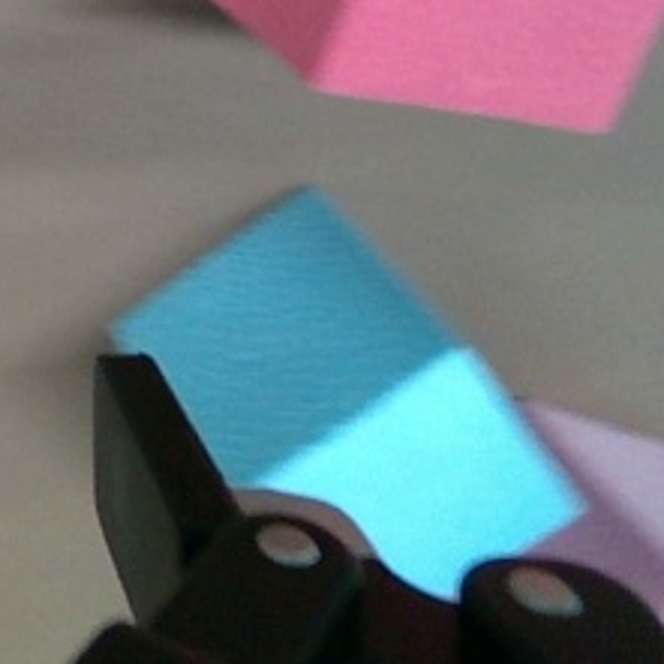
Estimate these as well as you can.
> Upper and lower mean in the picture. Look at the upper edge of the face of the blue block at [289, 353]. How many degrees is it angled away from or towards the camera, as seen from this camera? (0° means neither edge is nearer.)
33 deg away.
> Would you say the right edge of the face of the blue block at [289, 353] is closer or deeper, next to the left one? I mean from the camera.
Closer.
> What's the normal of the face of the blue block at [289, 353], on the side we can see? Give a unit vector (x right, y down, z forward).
[-0.35, -0.52, -0.78]
